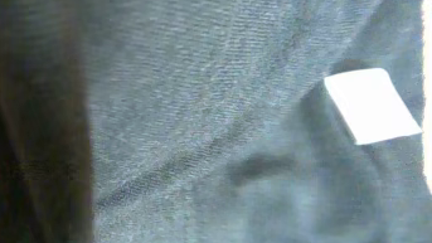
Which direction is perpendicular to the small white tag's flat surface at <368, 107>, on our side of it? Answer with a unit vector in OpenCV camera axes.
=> [0.63, 0.16, -0.76]
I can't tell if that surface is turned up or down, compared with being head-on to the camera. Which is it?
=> down
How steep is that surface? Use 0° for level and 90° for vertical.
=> 1 degree
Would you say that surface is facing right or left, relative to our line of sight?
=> right
